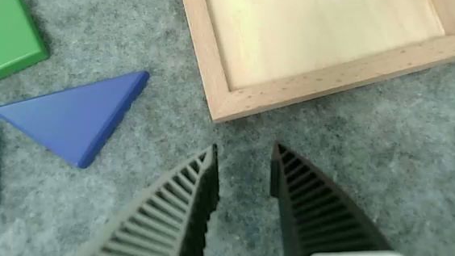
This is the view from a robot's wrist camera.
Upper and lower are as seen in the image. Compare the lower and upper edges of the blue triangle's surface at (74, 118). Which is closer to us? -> lower
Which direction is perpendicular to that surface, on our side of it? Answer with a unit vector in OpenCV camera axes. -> x=-0.07, y=-0.17, z=-0.98
